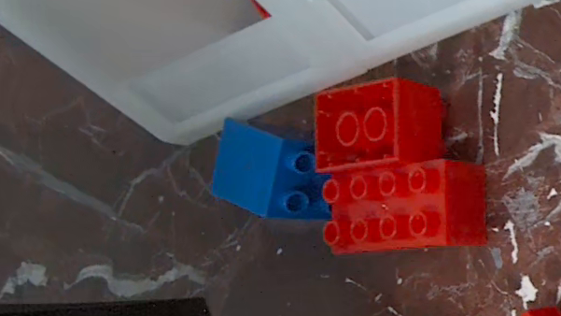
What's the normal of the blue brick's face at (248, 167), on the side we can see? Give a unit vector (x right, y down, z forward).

[-0.87, -0.07, -0.50]

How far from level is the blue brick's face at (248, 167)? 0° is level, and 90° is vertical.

1 degree

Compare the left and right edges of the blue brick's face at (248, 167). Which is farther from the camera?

the left edge

